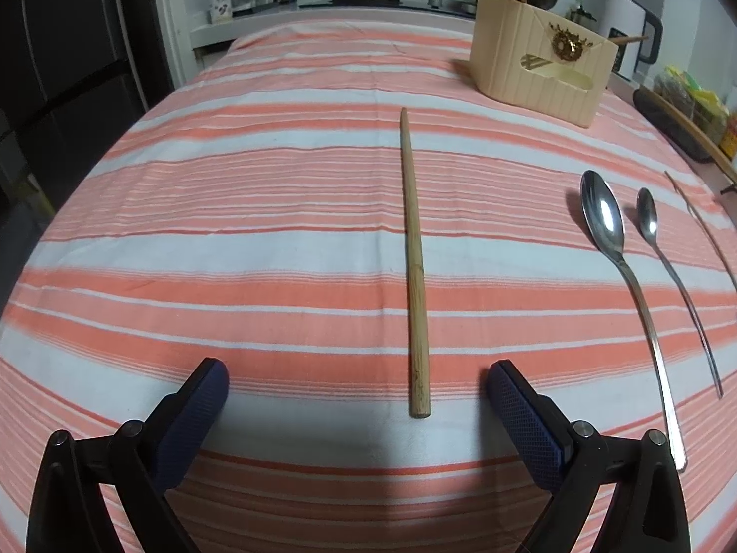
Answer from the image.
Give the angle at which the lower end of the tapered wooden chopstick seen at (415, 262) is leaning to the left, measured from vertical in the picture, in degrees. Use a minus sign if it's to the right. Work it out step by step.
Ends: lower (418, 418); upper (401, 108)
Result: -3
